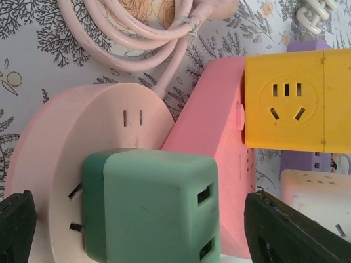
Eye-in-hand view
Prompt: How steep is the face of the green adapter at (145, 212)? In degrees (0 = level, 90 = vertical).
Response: 69°

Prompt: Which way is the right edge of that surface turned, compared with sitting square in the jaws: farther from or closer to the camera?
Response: closer

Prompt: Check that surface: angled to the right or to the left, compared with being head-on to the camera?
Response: left

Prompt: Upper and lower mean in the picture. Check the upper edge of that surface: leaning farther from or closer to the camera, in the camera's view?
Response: closer

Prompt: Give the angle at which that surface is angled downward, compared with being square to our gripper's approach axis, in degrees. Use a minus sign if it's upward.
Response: -25

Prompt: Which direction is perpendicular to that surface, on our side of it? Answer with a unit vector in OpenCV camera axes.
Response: [-0.40, 0.08, -0.91]

